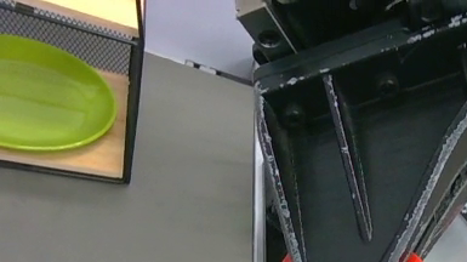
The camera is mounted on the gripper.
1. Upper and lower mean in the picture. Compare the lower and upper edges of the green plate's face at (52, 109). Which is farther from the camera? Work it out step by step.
Normal (right, down, forward): (0.26, -0.69, -0.67)
Result: Upper
